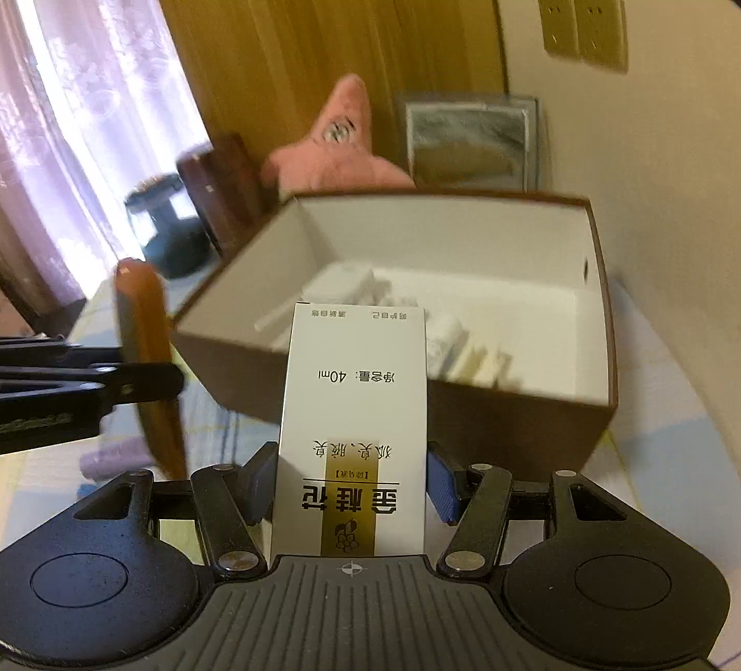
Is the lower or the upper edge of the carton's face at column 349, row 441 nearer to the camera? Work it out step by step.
Normal (right, down, forward): [0.02, -0.43, -0.90]
Result: lower

